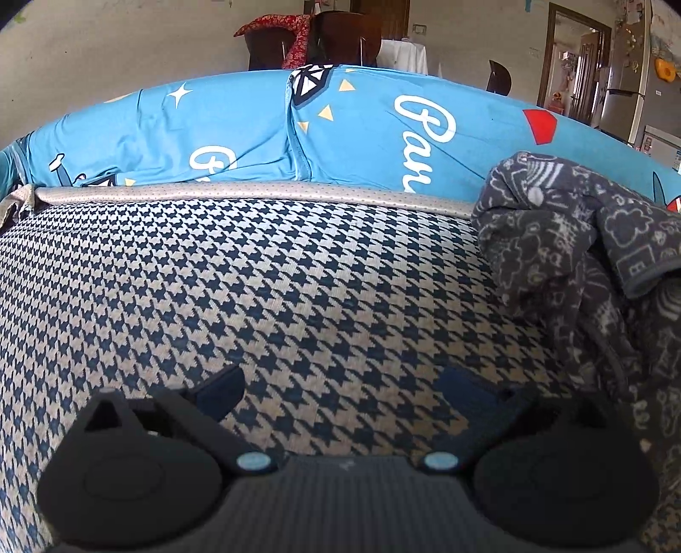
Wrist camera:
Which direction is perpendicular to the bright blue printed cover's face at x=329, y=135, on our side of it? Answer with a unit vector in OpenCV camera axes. (-0.10, 0.33, -0.94)
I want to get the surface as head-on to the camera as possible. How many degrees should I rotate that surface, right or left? Turn it 8 deg right.
